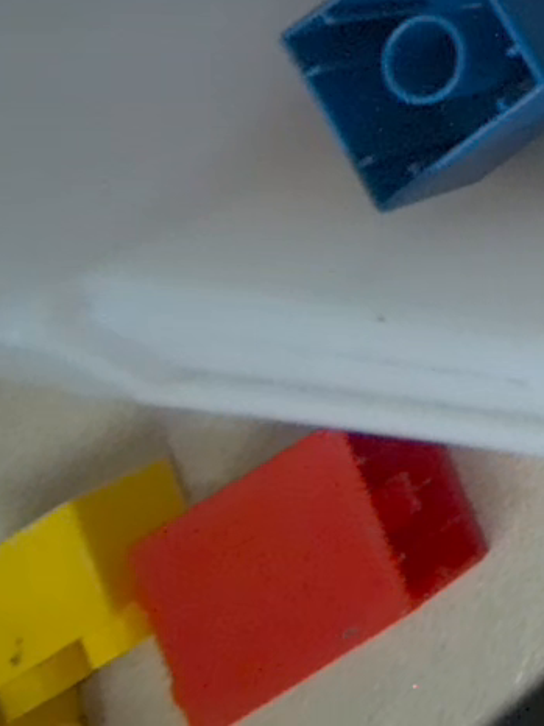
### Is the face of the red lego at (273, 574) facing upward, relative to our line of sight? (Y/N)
N

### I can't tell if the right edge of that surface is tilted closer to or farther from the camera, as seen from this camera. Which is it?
closer

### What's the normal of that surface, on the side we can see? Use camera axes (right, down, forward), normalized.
[-0.70, 0.23, -0.67]

